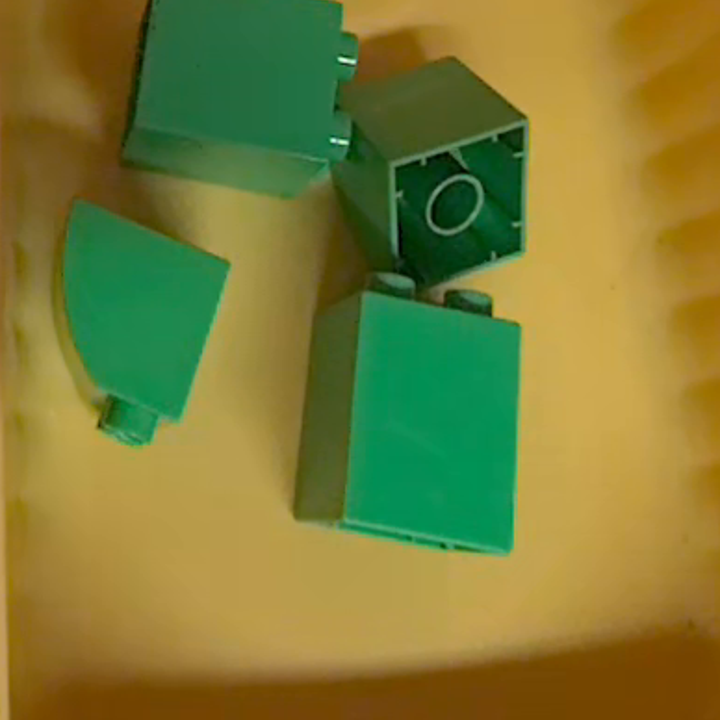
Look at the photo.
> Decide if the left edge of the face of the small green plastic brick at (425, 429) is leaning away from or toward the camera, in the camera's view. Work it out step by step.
Normal (right, down, forward): (0.30, -0.11, -0.95)
Result: Toward.
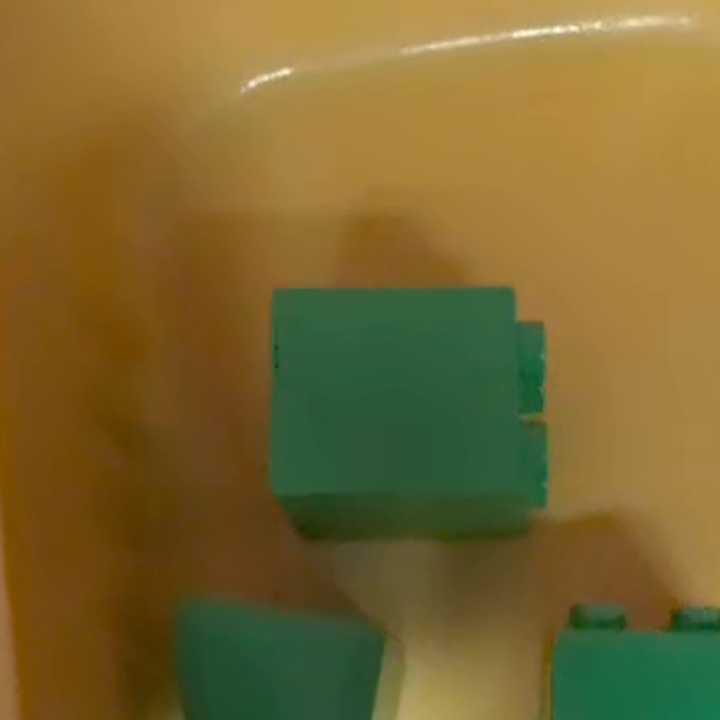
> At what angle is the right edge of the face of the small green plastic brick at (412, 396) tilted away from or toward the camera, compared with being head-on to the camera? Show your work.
Normal (right, down, forward): (-0.12, -0.32, -0.94)
Result: 5° toward.
